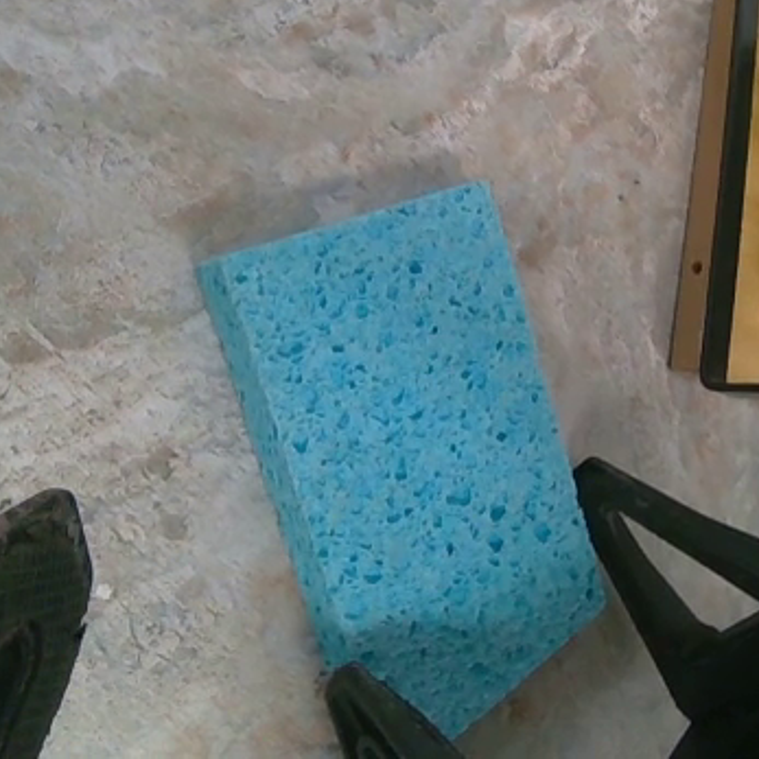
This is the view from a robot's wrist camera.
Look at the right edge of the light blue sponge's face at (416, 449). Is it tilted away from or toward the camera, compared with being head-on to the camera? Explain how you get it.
Normal (right, down, forward): x=0.57, y=0.02, z=-0.82
Result: away from the camera
